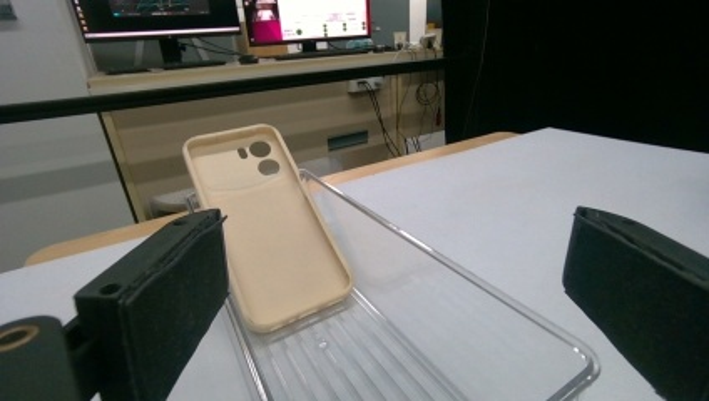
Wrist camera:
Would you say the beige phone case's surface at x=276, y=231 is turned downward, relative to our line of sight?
no
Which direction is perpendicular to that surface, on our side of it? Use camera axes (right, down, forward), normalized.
(0.15, -0.52, -0.84)
